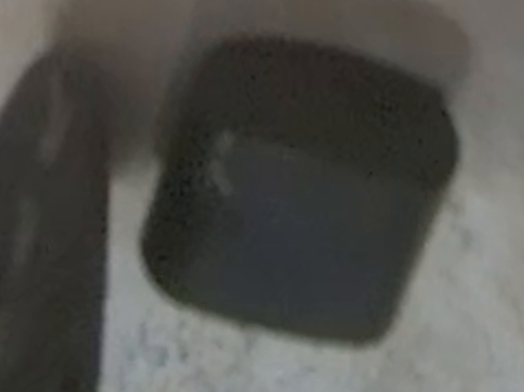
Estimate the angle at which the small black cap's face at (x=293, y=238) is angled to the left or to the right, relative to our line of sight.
3° to the left.

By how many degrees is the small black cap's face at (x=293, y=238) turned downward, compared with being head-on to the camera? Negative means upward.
51

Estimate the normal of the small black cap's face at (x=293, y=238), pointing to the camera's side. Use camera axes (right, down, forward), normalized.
x=-0.05, y=0.76, z=-0.65

